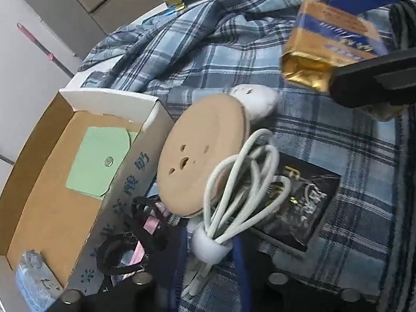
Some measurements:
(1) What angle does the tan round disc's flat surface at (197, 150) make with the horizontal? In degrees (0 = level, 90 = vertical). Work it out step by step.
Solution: Normal (right, down, forward): x=-0.71, y=-0.36, z=-0.60
Up: x=-0.34, y=-0.47, z=-0.82
Result: 25 degrees
